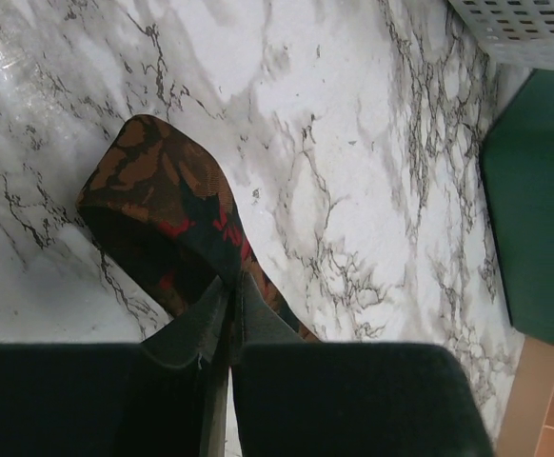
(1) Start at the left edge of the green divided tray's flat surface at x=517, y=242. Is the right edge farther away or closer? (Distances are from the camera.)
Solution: Closer
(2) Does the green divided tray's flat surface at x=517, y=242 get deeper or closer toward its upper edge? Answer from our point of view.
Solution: Closer
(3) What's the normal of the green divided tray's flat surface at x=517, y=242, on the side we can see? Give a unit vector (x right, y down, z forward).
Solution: [-0.69, 0.66, -0.28]
